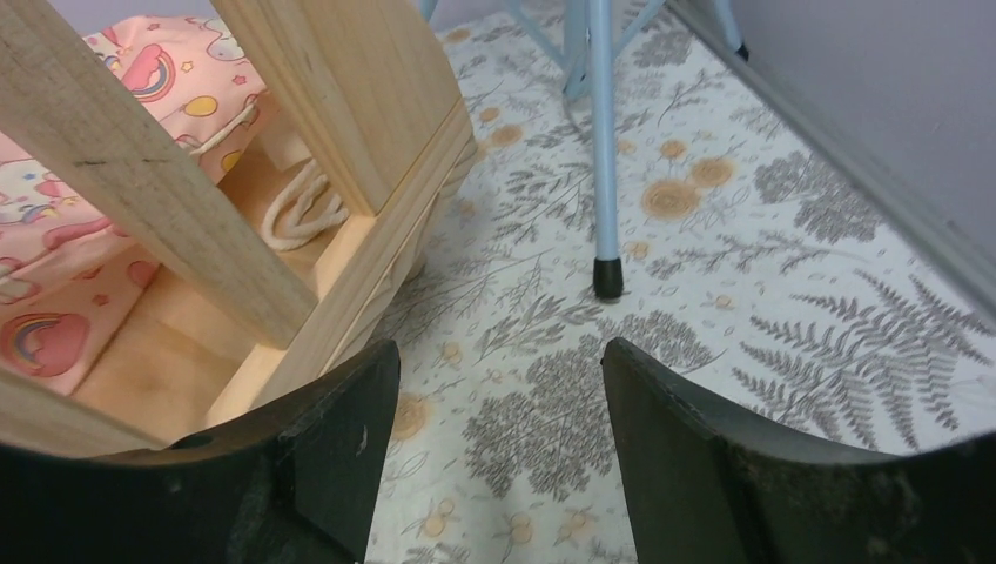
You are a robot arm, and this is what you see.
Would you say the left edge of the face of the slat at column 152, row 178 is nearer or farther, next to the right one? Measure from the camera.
nearer

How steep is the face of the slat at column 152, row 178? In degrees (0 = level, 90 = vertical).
89 deg

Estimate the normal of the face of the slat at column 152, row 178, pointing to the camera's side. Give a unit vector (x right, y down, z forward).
(0.87, 0.24, -0.42)

